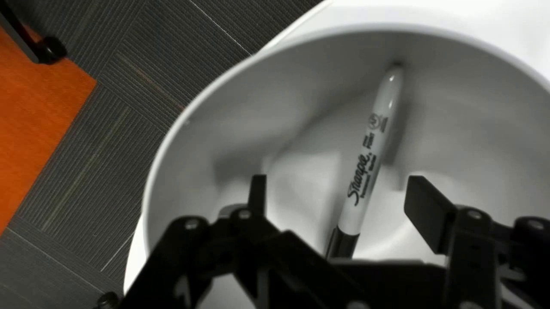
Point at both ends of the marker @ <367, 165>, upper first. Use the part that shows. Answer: <397, 65> and <339, 262>
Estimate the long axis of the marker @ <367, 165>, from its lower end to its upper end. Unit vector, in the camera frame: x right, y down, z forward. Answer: (0.14, -0.91, -0.40)
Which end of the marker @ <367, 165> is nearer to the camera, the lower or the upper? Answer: the upper end
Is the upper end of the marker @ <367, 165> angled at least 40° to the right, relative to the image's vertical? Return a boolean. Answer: false
